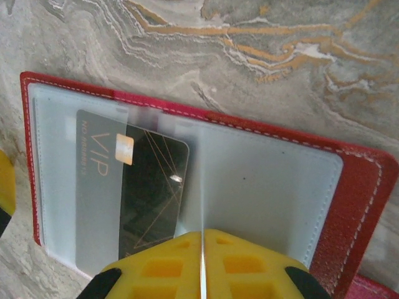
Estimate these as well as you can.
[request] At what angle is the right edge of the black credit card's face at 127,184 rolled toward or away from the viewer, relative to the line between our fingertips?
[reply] 24 deg toward the viewer
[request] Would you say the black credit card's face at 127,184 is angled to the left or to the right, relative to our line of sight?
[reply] to the left
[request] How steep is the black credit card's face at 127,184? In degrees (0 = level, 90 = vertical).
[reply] 1 deg
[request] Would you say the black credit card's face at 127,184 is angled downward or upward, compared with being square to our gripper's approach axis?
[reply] upward
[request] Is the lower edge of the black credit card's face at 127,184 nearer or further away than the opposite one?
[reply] further away
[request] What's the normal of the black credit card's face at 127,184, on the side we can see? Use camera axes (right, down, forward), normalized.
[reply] (-0.42, 0.22, -0.88)
